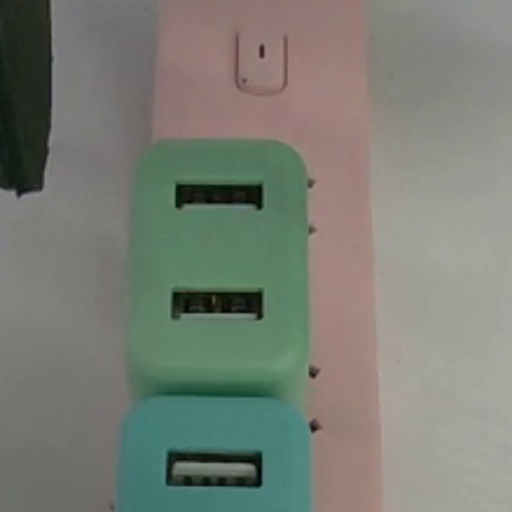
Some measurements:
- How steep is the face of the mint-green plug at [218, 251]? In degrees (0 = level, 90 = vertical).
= 2°
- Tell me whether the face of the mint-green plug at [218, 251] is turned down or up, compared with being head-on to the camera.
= up
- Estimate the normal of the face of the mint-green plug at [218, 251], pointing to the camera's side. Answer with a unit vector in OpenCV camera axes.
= (0.02, -0.57, -0.82)
